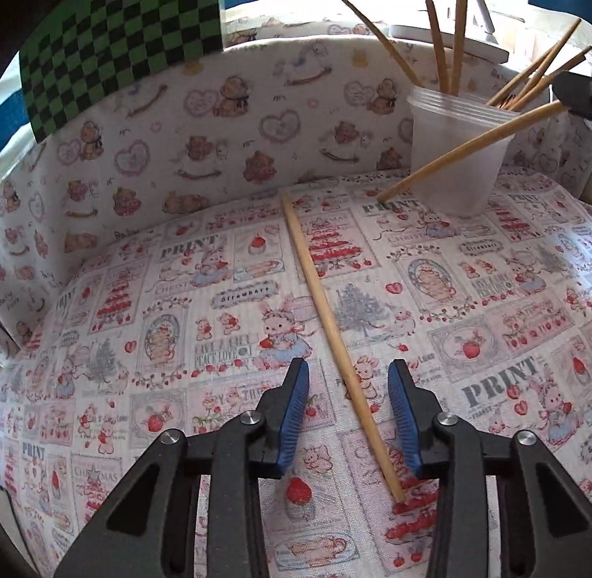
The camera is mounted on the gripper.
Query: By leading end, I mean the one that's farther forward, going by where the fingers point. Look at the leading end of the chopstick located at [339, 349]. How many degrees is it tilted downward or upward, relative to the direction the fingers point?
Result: 37 degrees upward.
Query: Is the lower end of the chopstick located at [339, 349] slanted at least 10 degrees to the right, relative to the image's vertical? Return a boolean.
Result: True
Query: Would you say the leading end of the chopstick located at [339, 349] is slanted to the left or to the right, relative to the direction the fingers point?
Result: To the left.
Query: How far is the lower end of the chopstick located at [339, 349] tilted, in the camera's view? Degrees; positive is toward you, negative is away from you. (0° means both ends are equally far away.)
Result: 38
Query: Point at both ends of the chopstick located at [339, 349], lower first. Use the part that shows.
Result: [401, 502] and [282, 193]
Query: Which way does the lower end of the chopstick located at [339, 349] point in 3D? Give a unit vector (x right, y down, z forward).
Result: [0.22, 0.73, -0.65]
